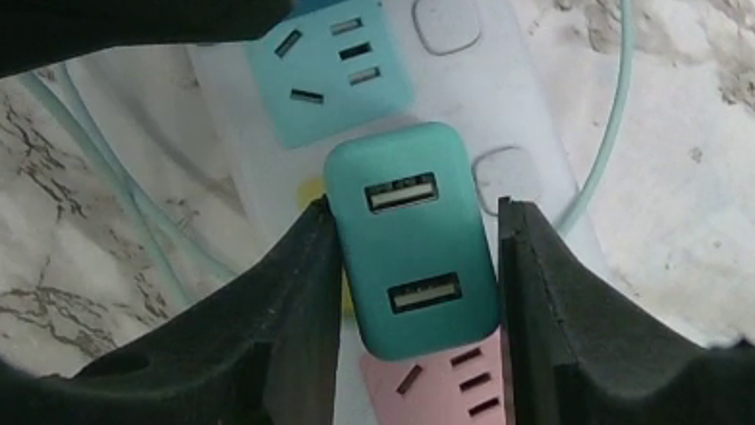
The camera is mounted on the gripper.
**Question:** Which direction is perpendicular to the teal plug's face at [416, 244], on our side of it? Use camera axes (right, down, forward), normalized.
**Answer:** x=-0.07, y=0.08, z=-0.99

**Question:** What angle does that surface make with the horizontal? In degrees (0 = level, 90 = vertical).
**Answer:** 11°

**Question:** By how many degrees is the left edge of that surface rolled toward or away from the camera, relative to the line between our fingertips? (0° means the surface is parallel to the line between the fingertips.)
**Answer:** toward by 3°

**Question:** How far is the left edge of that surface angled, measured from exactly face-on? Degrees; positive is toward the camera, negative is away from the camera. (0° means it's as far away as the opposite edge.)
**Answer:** -1

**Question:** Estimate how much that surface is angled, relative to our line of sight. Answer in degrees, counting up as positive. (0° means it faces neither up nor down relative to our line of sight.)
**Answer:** -7

